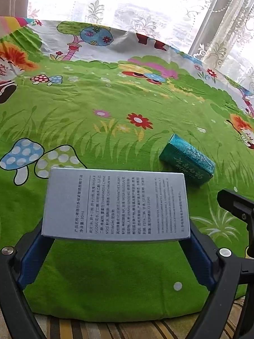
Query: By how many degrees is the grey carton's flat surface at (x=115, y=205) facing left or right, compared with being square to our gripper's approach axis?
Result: 6° right.
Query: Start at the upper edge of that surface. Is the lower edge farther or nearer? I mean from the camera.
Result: Nearer.
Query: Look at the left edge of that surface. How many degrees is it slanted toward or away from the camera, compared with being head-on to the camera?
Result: 6° toward.
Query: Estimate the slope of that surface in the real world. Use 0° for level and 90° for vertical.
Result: 11°.
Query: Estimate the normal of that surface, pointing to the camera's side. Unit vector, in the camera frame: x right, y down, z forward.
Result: [0.16, -0.42, -0.89]
